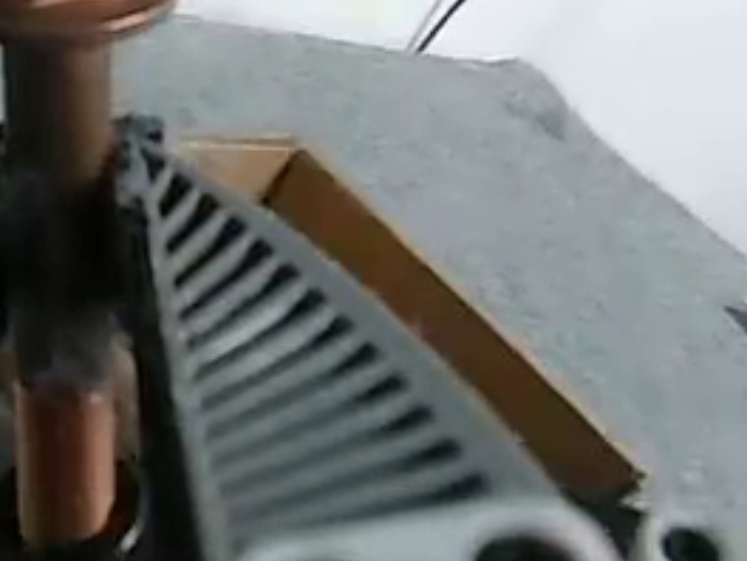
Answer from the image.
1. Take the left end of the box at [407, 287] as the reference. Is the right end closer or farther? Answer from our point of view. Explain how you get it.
Ends: right [628, 493]; left [215, 109]
Axis, left to right (right, down, forward): x=0.68, y=0.65, z=-0.34
Result: closer
